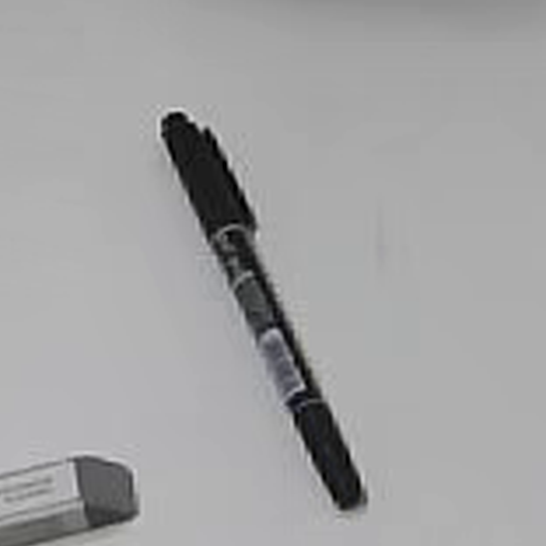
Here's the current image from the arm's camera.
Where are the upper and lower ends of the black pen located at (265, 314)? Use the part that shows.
(176, 112) and (352, 510)
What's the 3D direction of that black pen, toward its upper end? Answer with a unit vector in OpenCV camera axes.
[-0.30, -0.68, 0.66]
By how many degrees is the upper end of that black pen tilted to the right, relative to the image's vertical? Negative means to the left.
-24
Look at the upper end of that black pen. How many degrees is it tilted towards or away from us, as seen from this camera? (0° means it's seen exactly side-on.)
41 degrees away from us
